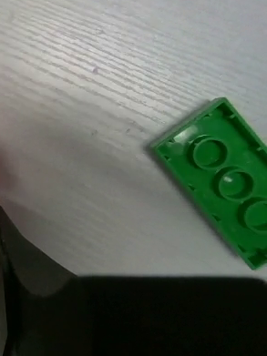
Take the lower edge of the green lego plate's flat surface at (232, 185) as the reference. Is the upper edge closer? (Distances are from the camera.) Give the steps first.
Normal (right, down, forward): [0.12, 0.21, -0.97]
Result: yes
